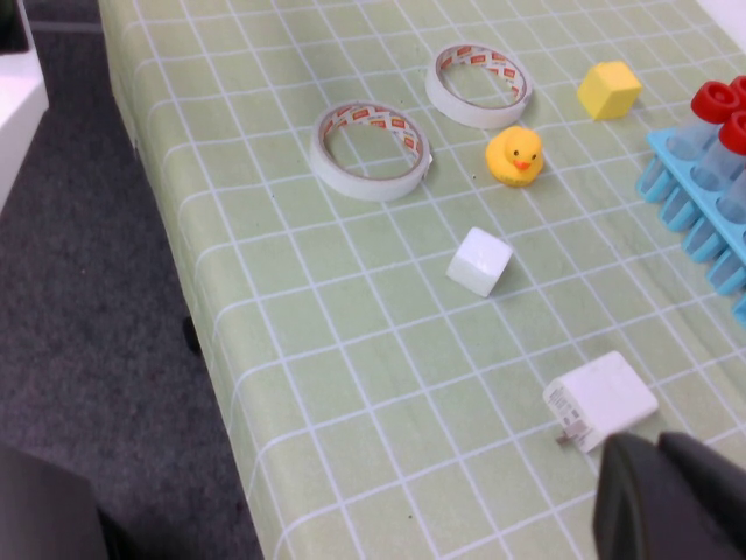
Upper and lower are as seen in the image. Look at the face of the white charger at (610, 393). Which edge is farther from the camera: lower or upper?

the upper edge

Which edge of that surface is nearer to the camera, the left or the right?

the left edge

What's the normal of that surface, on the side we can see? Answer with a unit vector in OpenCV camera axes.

(0.21, -0.55, -0.81)

